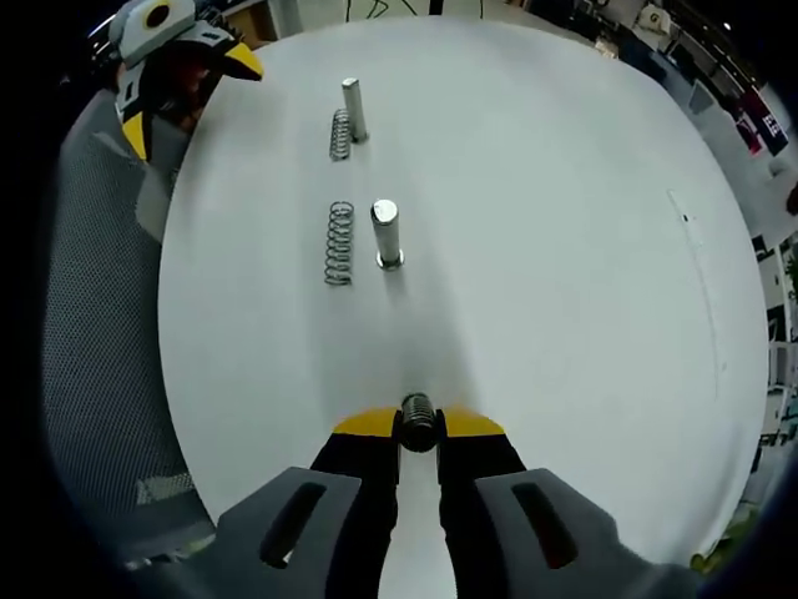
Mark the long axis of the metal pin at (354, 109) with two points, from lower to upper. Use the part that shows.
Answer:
(361, 141) and (348, 78)
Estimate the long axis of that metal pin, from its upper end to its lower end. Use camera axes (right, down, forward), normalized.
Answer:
[0.03, 0.17, 0.98]
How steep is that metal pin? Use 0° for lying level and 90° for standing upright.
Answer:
87 degrees
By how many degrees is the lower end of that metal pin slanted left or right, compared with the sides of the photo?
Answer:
right by 11 degrees
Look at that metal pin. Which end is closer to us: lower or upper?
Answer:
upper
